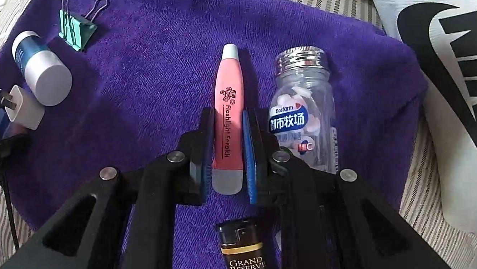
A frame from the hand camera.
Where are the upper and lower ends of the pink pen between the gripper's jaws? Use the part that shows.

(x=229, y=44) and (x=229, y=194)

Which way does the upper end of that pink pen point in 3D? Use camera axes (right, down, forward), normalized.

x=-0.01, y=-0.99, z=0.10

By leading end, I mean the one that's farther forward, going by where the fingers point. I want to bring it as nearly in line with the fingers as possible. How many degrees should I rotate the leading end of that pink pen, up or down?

turn it 49° down

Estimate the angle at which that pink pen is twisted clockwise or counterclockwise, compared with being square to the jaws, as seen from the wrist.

0°

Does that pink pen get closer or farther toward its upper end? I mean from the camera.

farther

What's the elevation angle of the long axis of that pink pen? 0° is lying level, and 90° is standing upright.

1°

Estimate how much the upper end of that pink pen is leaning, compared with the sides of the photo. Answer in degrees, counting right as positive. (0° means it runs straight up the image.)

0

